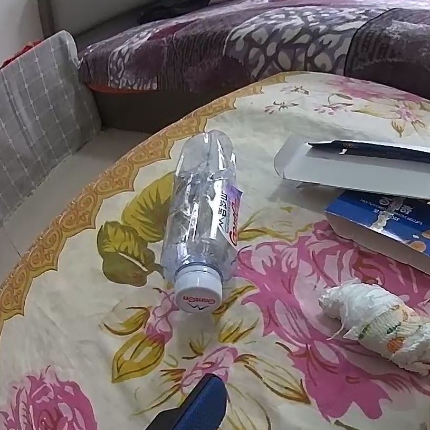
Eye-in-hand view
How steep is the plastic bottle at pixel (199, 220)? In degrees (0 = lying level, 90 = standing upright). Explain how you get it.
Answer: Ends: upper (208, 129); lower (199, 312)
Axis, lower to upper (right, down, forward): [-0.01, -0.70, 0.71]
Up: [-0.27, -0.73, -0.63]
Result: 3 degrees
